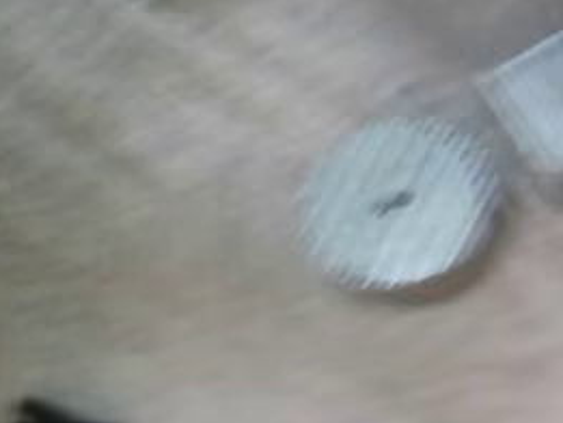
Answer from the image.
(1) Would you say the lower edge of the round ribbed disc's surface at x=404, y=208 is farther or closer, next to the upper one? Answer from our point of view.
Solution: Closer
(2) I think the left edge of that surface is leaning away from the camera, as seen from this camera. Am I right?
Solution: Yes
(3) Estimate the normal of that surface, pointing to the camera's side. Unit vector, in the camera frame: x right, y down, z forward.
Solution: (-0.28, -0.29, -0.92)
